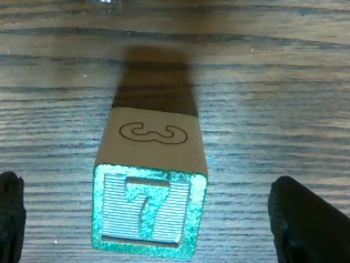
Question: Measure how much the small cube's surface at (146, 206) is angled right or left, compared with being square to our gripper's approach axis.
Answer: left by 3°

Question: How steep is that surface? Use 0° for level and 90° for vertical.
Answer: 3°

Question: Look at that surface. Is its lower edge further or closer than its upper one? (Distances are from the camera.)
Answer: further

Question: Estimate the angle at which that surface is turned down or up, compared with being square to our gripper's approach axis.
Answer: up by 7°

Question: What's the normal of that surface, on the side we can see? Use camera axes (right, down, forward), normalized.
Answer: [-0.01, 0.47, -0.88]

